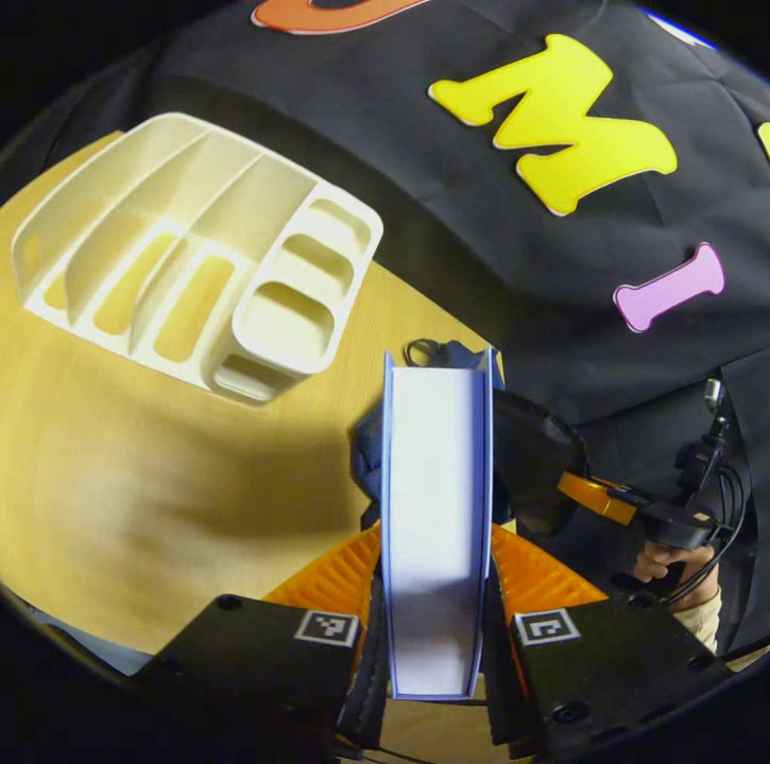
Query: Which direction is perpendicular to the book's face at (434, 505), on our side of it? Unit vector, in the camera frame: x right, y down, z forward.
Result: x=-0.11, y=-0.27, z=-0.96
